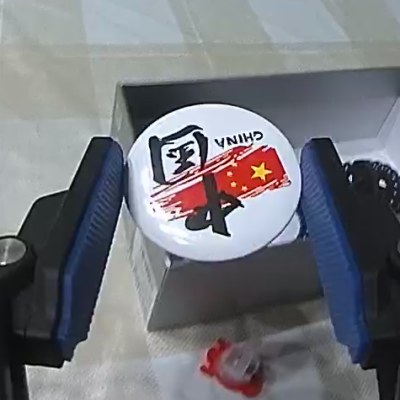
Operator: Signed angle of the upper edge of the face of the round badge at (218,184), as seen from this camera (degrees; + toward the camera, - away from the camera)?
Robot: -26
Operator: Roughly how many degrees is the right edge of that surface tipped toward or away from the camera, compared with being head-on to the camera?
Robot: 0 deg
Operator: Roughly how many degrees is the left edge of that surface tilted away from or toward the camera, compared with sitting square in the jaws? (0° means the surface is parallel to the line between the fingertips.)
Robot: away by 1 deg
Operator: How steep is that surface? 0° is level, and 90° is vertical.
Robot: 17 deg
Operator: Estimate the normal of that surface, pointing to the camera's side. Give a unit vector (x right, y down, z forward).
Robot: (-0.02, -0.41, -0.91)
